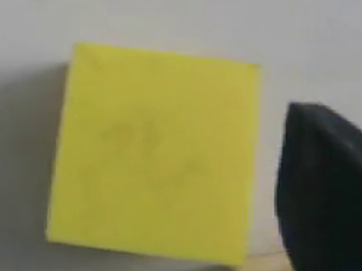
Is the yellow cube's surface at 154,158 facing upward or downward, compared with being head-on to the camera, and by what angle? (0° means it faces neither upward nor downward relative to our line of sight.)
Down by 3°
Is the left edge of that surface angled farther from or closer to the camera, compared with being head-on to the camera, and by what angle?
Closer by 3°
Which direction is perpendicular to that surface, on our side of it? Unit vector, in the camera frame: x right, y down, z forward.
[0.09, 0.01, -1.00]
